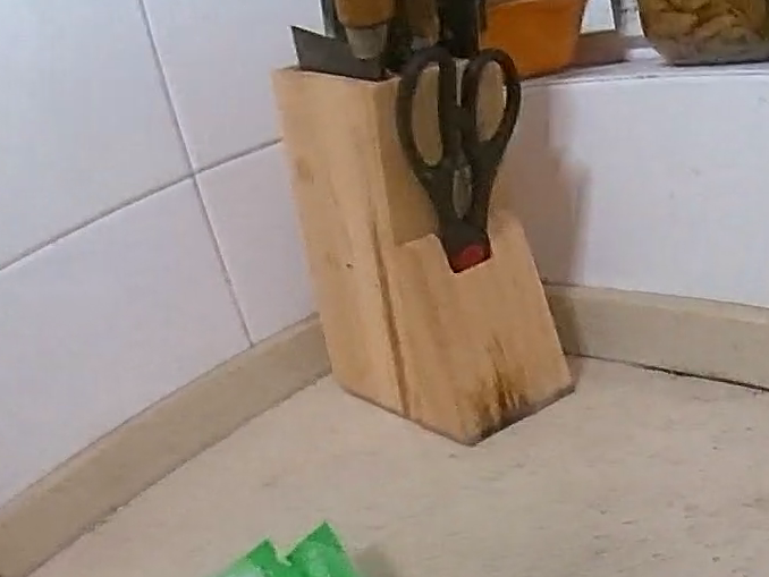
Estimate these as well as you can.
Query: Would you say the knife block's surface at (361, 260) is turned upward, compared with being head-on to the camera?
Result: No.
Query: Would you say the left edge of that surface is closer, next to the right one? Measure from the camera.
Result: No.
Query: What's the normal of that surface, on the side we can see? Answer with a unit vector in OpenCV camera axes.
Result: x=-0.83, y=0.36, z=-0.43
